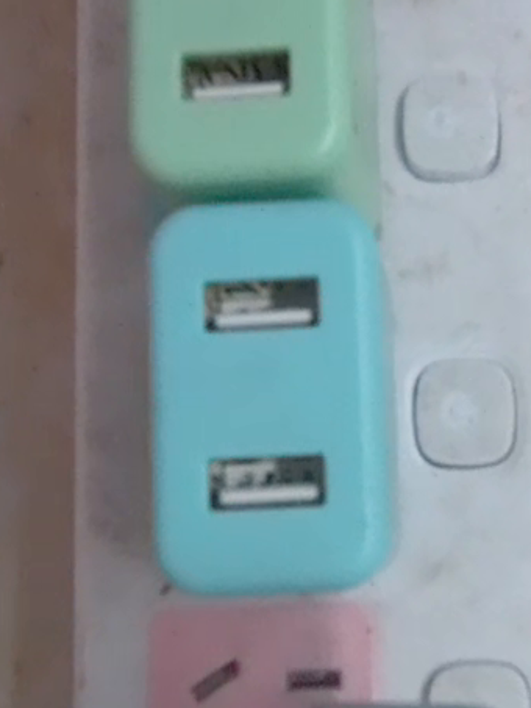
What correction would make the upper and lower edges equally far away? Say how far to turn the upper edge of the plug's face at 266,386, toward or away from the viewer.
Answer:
turn it toward the viewer by 6 degrees
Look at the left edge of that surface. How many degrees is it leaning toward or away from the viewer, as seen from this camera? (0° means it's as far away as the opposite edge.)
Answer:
away by 7 degrees
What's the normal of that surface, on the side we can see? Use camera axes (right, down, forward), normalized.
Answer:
(-0.12, -0.13, -0.98)
